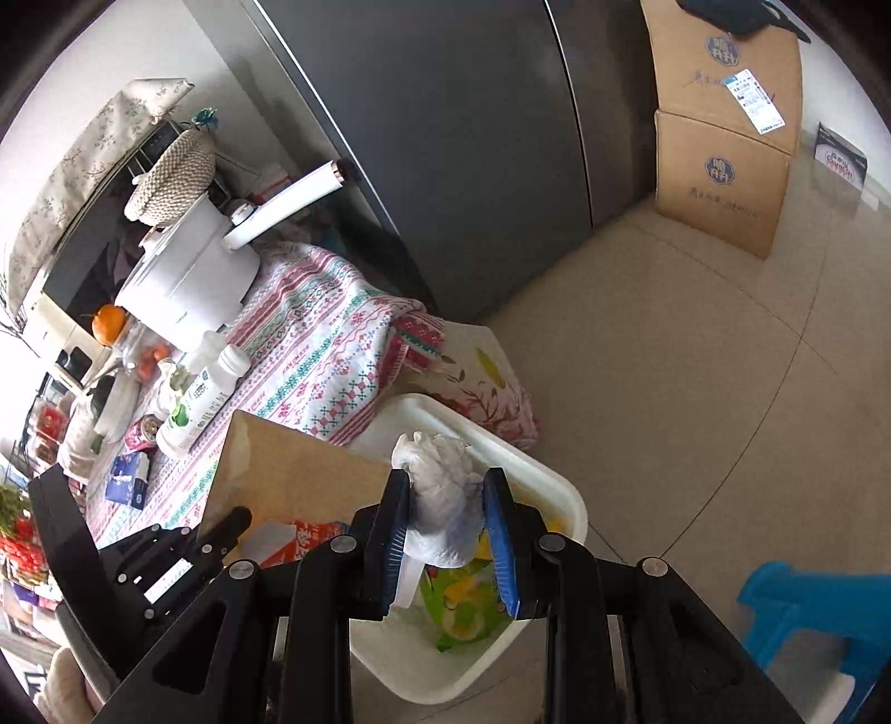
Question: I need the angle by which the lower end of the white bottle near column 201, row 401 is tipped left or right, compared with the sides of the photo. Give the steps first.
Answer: Ends: lower column 165, row 454; upper column 242, row 351
Result: 37° left.

